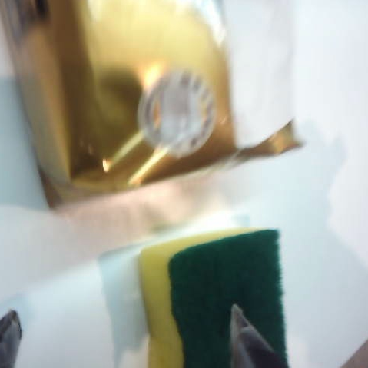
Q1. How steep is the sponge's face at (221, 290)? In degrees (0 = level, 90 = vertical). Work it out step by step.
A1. Normal (right, down, forward): x=0.60, y=-0.02, z=-0.80
Up: x=0.62, y=-0.04, z=-0.78
Result: 2 deg.

